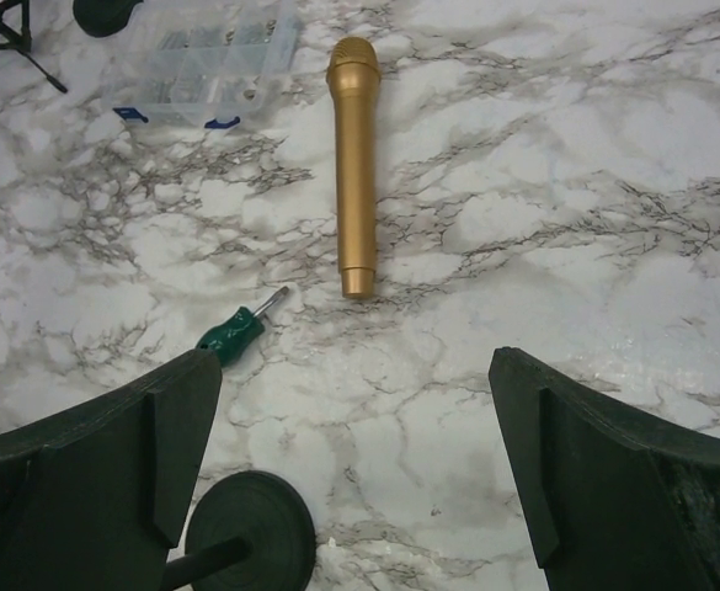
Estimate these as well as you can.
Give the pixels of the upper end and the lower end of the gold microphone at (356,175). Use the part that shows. (354,37) and (358,298)
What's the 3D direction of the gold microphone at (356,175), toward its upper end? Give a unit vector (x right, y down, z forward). x=-0.02, y=-0.98, z=0.21
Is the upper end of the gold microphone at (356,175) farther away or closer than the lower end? Farther away.
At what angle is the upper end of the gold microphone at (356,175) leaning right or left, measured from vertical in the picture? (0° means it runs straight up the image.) 1° left.
